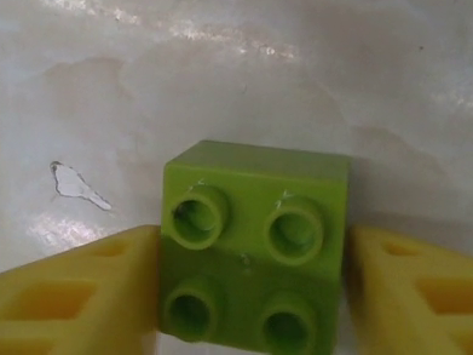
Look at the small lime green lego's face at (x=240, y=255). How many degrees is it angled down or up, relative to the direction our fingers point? 24 degrees up
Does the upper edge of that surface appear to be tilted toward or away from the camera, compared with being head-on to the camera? toward
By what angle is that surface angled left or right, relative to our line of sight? 13 degrees left
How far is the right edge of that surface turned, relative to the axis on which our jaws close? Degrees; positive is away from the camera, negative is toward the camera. -11
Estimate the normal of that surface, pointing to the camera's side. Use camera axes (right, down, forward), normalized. [-0.22, 0.25, -0.94]
